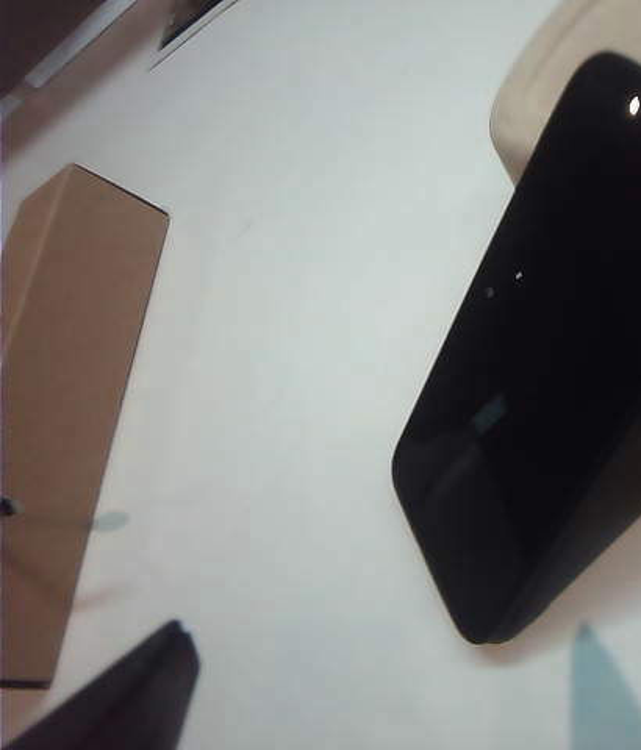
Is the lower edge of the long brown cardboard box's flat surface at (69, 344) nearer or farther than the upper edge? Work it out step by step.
Normal (right, down, forward): x=0.66, y=-0.22, z=-0.72
Result: nearer
